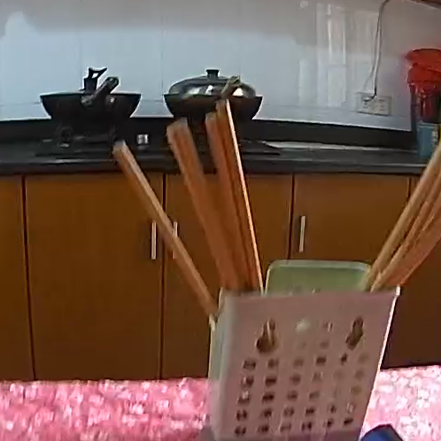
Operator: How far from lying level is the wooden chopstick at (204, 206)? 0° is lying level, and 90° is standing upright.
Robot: 61°.
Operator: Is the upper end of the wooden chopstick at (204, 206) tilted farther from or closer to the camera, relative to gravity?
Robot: Closer.
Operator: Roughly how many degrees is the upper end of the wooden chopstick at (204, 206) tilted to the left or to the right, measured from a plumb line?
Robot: Left by 21°.
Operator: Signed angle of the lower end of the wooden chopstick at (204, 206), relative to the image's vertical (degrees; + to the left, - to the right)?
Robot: -20
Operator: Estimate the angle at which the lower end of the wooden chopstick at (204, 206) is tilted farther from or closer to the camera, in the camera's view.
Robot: Farther by 30°.
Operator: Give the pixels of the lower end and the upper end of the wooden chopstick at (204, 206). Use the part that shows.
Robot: (234, 291) and (173, 121)
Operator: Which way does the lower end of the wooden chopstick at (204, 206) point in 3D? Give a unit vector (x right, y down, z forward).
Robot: x=0.28, y=0.81, z=0.52
